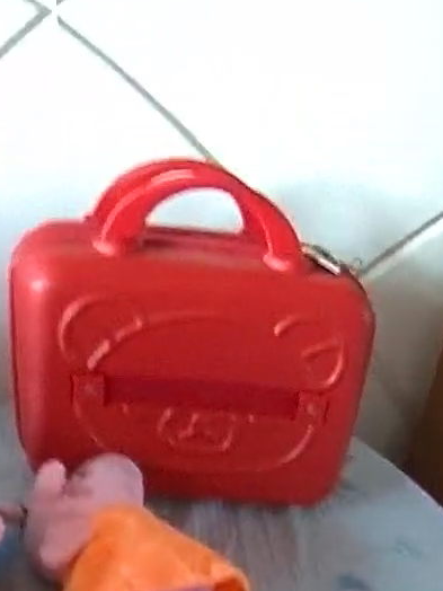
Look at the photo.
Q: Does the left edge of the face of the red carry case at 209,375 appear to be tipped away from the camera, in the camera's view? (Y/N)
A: N
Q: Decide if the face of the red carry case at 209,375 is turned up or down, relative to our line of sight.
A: down
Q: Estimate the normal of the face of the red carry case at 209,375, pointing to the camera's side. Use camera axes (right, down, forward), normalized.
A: [0.19, 0.31, -0.93]
